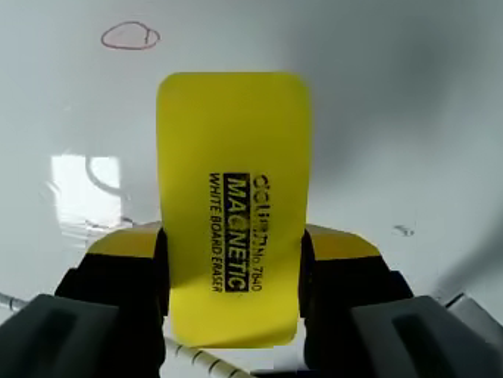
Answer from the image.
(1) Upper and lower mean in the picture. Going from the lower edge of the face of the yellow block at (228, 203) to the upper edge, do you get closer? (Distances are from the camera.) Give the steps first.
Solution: Normal (right, down, forward): [0.05, 0.27, -0.96]
Result: Yes.
